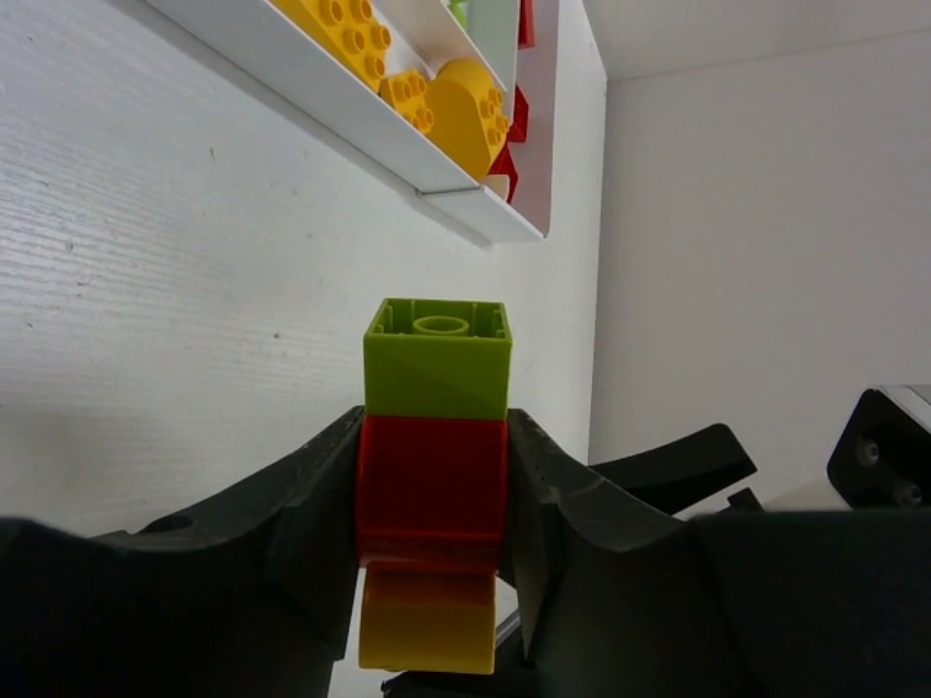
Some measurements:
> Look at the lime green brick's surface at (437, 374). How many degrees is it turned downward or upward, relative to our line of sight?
down by 21°
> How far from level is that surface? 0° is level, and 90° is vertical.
65°
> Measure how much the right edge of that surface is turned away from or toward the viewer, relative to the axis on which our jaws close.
away by 1°
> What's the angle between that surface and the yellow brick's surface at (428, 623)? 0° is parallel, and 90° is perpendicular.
28°
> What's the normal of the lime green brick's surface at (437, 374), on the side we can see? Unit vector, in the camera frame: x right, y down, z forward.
x=0.02, y=0.32, z=-0.95
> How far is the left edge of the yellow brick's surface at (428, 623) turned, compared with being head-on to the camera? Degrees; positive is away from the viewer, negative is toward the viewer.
-1
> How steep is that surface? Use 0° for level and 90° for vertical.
62°
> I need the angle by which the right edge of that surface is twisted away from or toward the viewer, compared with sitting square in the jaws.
away by 5°
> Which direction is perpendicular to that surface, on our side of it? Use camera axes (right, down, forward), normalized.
x=0.07, y=-0.15, z=-0.99
